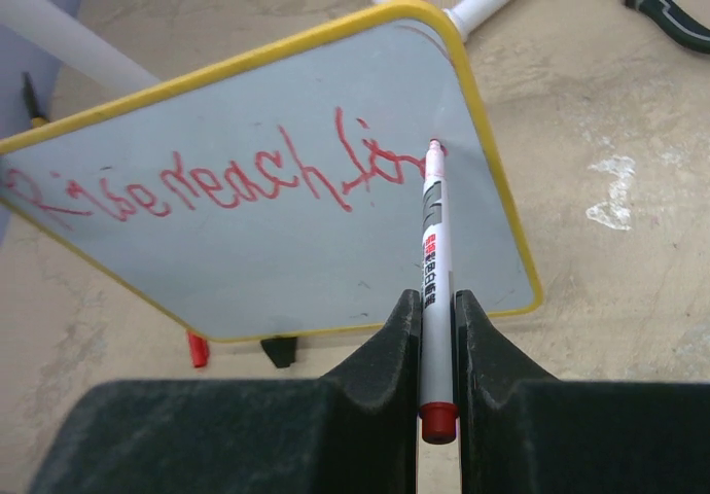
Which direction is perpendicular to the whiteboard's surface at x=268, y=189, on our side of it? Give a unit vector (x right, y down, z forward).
x=-0.24, y=0.75, z=-0.61

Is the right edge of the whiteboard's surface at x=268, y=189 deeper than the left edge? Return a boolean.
False

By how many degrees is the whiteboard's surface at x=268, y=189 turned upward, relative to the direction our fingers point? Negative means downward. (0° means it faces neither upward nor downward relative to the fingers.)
-4

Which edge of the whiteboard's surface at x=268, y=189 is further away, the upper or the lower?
Lower.

